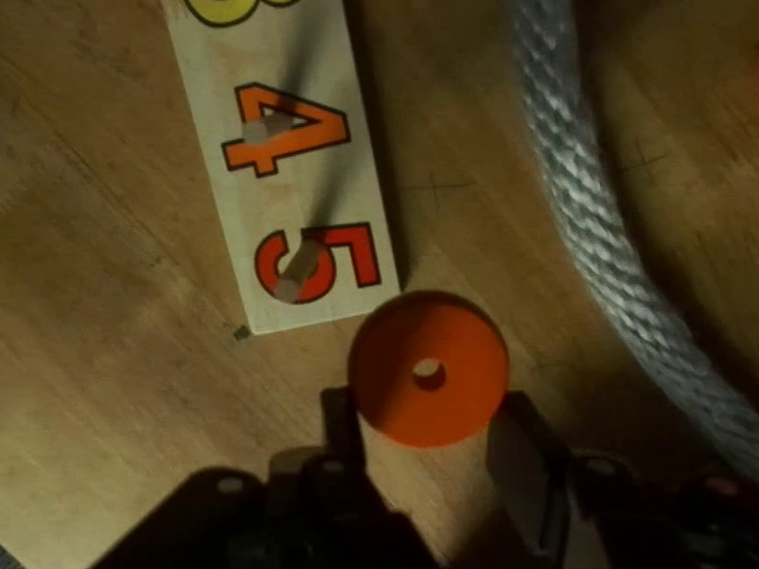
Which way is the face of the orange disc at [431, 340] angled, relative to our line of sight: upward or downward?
Down.
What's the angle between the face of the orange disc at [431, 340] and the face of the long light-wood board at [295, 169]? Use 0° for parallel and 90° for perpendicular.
7 degrees.
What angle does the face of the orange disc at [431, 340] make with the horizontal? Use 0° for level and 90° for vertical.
8 degrees.
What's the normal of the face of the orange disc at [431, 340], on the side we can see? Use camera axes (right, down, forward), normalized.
(0.06, 0.16, -0.99)
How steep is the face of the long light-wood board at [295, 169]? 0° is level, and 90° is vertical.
2 degrees.
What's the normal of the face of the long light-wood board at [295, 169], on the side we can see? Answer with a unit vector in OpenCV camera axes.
(0.00, 0.26, -0.96)
